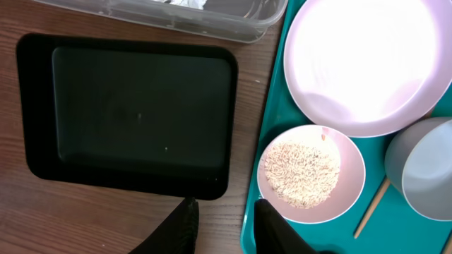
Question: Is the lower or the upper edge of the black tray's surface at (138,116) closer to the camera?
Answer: upper

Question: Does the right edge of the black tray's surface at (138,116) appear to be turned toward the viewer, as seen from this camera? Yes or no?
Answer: yes

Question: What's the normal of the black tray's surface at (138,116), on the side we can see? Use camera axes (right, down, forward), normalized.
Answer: x=-0.09, y=0.19, z=-0.98

